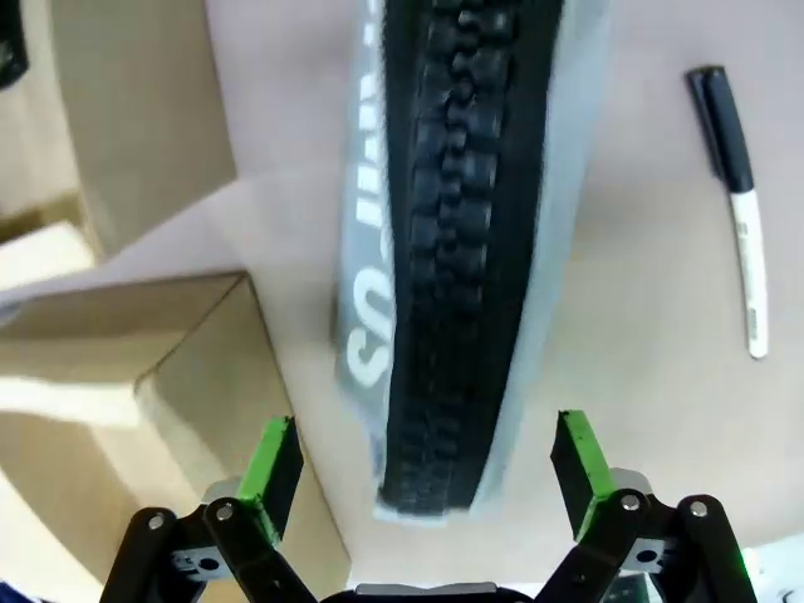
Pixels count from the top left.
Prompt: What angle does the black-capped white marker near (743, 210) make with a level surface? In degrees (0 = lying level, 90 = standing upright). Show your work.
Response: Ends: upper (702, 67); lower (761, 358)
Axis, lower to upper (right, down, forward): x=-0.54, y=-0.73, z=-0.42
Up: x=-0.13, y=0.46, z=-0.88
Result: 6 degrees

